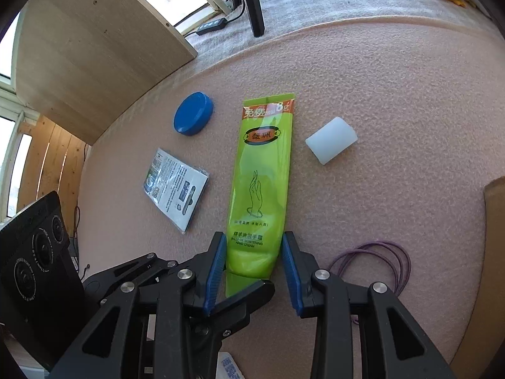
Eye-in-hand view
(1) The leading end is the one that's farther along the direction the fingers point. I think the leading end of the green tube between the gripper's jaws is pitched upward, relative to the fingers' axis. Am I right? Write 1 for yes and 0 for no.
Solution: 1
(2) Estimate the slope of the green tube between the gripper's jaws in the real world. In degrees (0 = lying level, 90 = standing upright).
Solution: 4°
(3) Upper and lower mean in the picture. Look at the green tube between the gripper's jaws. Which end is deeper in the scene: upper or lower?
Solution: the upper end
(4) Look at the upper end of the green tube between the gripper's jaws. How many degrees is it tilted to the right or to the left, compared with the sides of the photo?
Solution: to the right by 6°
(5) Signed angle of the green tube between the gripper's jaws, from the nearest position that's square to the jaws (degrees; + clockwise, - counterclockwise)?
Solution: 7
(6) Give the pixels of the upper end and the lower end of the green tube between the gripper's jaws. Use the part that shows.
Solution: (267, 89) and (245, 299)
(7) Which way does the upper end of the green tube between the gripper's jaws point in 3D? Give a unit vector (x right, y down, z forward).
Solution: [0.11, -0.97, 0.23]
